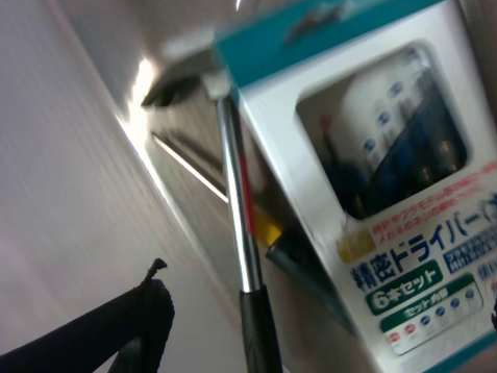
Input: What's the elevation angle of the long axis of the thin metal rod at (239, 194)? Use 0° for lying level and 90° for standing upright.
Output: 6 degrees
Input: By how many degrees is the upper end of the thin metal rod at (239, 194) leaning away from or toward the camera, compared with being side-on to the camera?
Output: 8 degrees toward
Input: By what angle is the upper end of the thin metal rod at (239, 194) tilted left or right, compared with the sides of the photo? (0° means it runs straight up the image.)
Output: 7 degrees left
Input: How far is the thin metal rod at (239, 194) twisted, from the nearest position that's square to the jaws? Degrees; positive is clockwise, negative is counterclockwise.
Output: -6
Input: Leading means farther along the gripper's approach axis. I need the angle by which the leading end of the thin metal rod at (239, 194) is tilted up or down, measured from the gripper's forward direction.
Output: 73 degrees up
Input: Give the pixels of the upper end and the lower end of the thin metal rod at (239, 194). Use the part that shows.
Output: (226, 97) and (252, 291)
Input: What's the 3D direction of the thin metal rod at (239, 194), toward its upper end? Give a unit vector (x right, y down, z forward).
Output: [-0.12, -0.99, -0.12]
